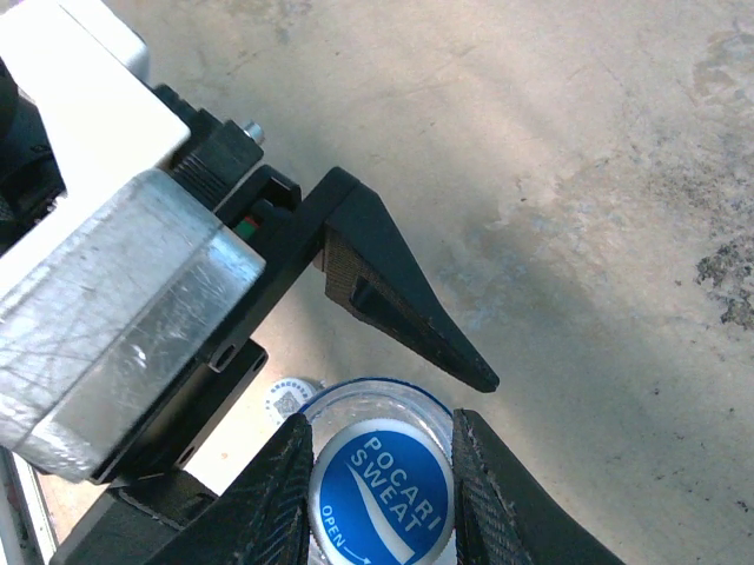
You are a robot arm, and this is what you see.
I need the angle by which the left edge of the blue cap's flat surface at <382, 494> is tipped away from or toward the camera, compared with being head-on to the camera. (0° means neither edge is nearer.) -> toward by 5°
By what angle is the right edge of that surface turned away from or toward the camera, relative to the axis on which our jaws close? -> away by 6°
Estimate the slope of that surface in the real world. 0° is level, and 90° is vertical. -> 10°
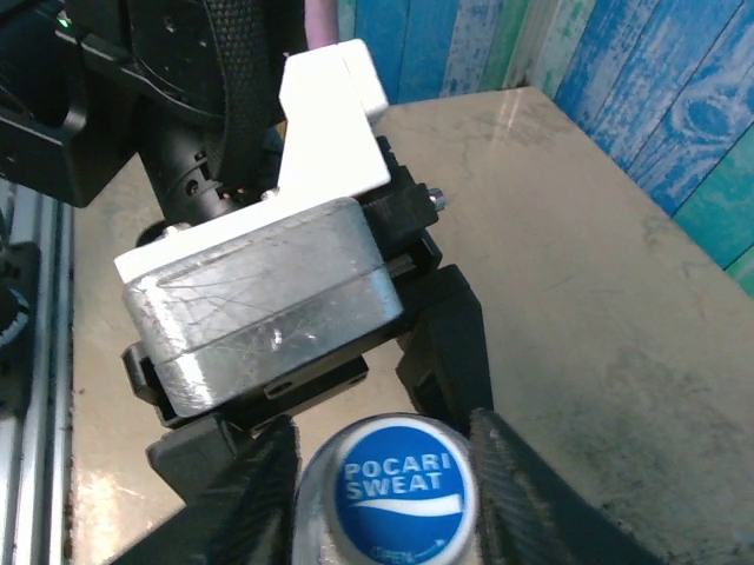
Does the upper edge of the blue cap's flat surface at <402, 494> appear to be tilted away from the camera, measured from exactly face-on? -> yes
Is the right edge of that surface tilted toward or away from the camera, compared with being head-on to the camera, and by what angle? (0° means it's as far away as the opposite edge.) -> 0°
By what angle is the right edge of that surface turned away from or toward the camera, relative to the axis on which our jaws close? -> toward by 2°
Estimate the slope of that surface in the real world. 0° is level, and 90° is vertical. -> 8°
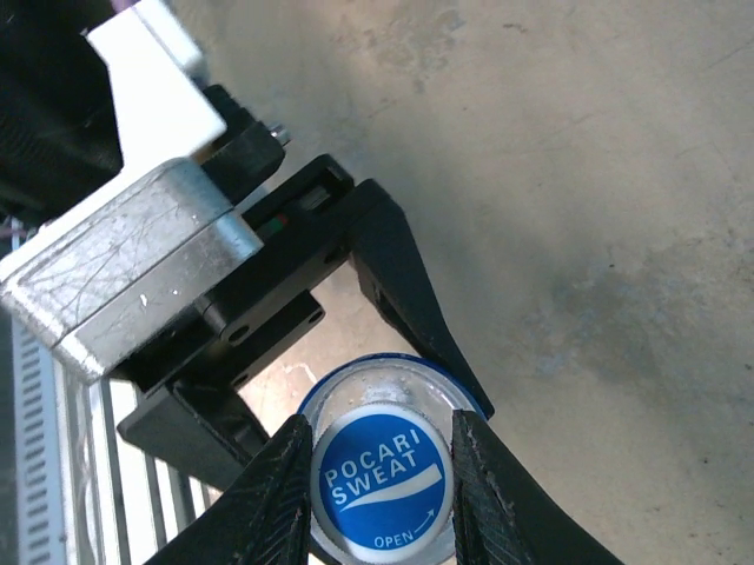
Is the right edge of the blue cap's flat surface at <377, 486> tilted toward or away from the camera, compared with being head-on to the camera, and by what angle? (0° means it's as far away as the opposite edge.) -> toward by 2°
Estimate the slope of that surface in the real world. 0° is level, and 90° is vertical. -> 11°
